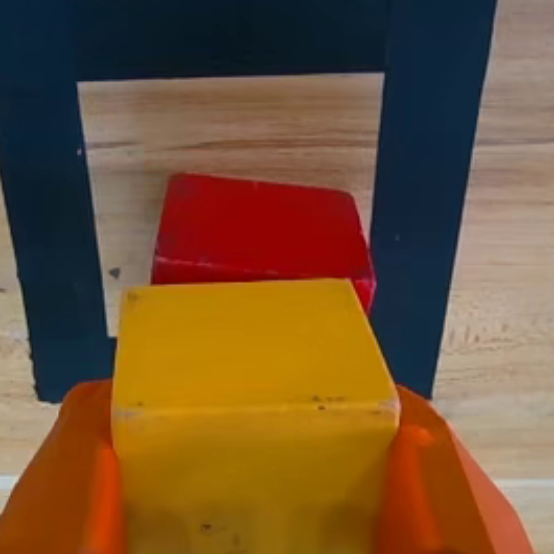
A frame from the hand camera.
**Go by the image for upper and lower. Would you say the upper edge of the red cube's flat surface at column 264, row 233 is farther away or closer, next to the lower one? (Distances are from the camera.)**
Farther away.

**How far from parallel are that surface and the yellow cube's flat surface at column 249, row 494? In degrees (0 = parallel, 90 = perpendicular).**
90 degrees.

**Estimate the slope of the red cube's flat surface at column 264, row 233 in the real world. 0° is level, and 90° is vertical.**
89 degrees.

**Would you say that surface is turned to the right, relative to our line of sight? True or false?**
True.

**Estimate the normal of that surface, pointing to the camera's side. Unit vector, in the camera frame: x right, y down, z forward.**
(0.12, -0.88, -0.47)

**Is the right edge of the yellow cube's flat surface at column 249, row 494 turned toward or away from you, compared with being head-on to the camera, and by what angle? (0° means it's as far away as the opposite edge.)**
Away by 4 degrees.

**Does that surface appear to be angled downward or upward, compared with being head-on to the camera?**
Down.

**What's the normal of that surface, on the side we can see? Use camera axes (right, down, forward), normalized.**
(0.08, 0.47, -0.88)

